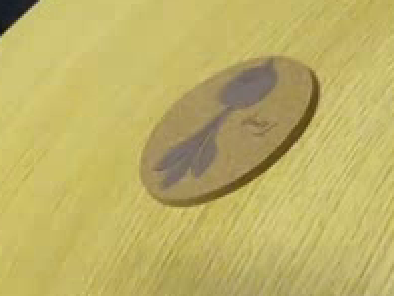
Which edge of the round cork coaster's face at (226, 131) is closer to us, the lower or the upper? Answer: The lower edge
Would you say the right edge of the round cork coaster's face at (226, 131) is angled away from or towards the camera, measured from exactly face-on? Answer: Towards the camera
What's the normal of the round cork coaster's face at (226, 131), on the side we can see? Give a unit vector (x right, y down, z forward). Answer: x=-0.55, y=-0.64, z=-0.54
